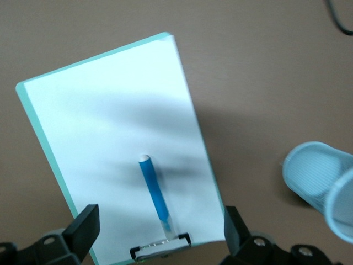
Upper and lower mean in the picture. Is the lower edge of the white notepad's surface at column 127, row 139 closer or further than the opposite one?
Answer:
further
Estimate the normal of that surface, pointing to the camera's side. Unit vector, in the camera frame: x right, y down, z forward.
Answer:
[-0.01, 0.18, -0.98]
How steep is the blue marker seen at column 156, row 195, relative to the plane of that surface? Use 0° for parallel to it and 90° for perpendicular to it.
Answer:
4 degrees
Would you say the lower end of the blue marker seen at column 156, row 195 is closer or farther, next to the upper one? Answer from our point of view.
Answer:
farther
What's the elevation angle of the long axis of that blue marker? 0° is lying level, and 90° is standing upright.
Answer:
4 degrees
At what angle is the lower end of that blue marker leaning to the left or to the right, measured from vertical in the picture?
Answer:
20 degrees right
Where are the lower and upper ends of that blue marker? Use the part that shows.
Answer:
column 172, row 238 and column 142, row 155
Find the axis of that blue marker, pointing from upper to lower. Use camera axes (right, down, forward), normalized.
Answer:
[0.28, 0.93, 0.24]
